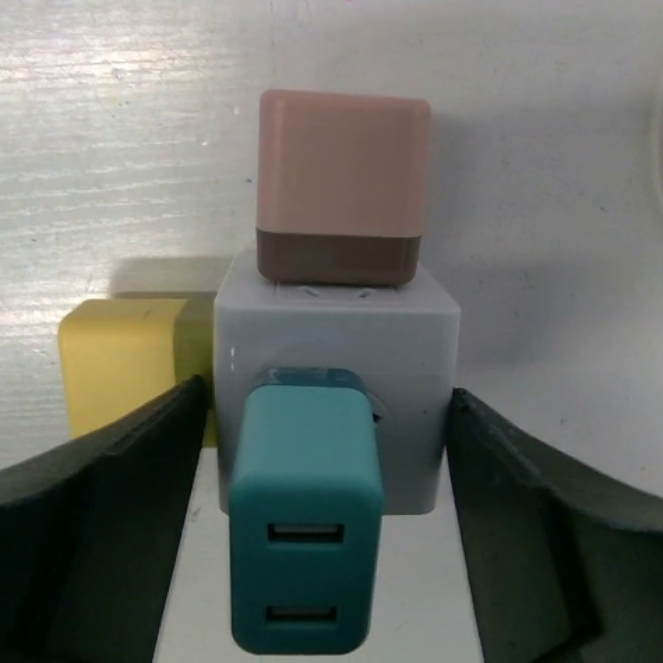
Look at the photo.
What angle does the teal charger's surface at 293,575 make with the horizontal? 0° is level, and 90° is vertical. 2°
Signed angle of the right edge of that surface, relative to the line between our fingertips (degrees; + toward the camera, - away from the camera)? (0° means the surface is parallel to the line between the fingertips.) -4
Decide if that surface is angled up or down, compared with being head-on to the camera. down
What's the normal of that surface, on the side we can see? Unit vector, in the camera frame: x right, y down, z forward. x=0.03, y=0.32, z=-0.95
